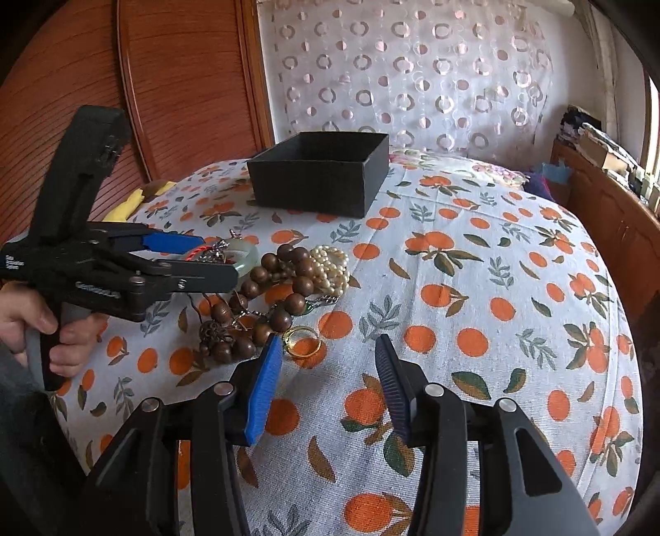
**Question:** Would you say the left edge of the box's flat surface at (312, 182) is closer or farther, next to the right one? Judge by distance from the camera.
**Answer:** farther

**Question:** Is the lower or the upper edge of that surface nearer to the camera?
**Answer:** upper

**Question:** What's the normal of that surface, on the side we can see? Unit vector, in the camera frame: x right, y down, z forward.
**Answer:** x=-0.37, y=0.66, z=-0.65

